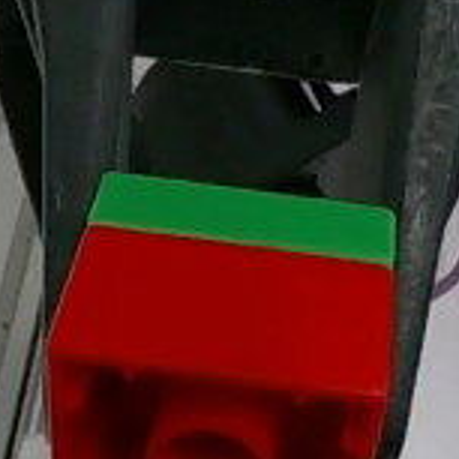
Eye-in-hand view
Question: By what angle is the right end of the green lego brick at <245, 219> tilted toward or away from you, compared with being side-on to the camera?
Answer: 0°

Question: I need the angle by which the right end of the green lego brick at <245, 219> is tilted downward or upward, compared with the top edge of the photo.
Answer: down by 7°

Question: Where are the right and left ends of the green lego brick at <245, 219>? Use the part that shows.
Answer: <397, 238> and <93, 199>

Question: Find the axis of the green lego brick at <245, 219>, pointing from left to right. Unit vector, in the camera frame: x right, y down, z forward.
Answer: x=0.99, y=0.12, z=-0.01

